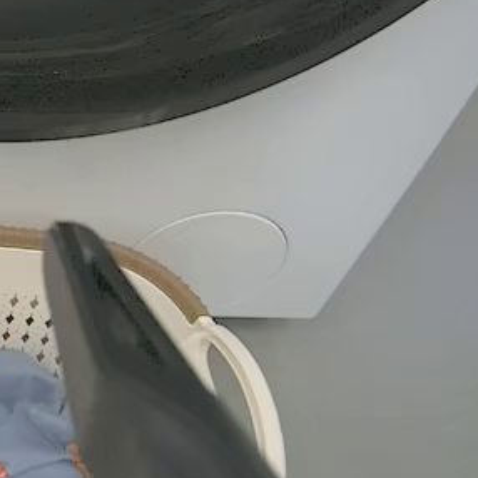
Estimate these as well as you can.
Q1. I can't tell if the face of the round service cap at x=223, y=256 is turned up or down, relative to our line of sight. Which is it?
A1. Down

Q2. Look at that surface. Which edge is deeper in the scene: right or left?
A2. Right

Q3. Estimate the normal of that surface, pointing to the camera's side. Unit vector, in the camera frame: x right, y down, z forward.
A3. x=0.28, y=0.78, z=-0.56

